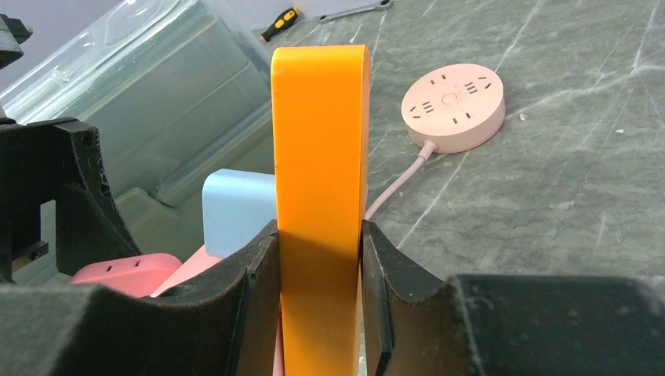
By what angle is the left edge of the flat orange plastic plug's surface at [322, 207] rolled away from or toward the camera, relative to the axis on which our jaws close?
away from the camera by 2°
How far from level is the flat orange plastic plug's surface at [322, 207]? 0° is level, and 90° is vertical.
59°
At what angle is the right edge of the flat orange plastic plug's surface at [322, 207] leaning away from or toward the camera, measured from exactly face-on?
toward the camera by 5°
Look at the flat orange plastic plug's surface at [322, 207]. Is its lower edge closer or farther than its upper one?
farther
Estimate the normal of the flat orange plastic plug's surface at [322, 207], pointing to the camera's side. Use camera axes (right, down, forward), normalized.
x=-0.06, y=0.36, z=-0.93
